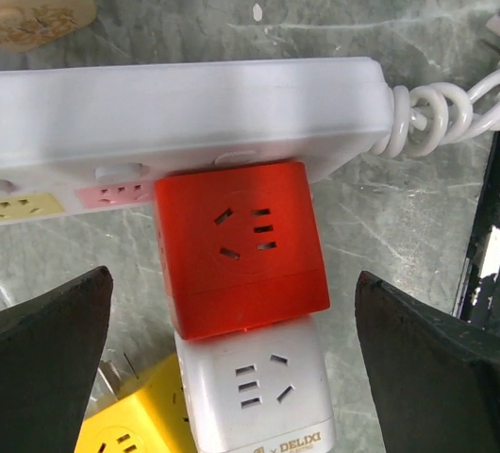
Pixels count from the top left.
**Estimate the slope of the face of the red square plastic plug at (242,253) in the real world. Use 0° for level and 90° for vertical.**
22°

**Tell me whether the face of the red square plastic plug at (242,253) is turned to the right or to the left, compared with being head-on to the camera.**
right

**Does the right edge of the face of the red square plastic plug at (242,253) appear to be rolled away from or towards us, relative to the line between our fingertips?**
away

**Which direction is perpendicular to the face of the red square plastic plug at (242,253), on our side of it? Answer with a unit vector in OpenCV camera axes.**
(0.20, -0.05, -0.98)

